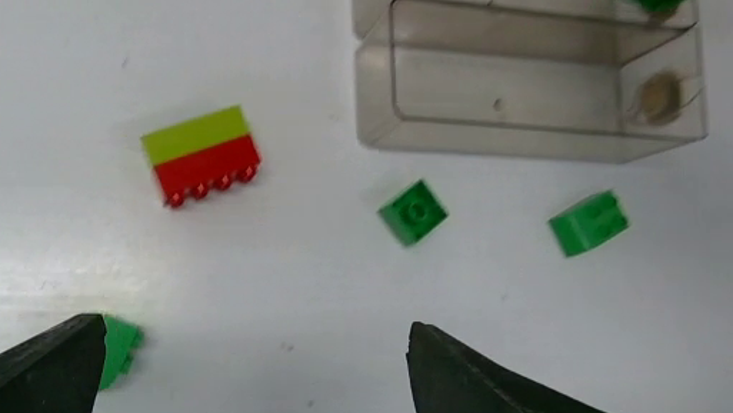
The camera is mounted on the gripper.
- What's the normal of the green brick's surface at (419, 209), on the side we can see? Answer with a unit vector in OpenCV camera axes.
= x=0.28, y=-0.15, z=-0.95
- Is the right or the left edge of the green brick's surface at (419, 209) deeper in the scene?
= right
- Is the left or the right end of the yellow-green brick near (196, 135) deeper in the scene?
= right
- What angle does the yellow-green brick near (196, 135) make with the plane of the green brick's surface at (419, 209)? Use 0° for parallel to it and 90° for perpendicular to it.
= 5 degrees
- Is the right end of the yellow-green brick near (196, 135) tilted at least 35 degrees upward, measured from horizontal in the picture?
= no
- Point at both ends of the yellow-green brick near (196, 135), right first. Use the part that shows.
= (246, 119) and (146, 151)
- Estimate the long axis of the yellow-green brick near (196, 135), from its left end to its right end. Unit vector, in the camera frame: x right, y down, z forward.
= x=0.86, y=-0.31, z=0.41
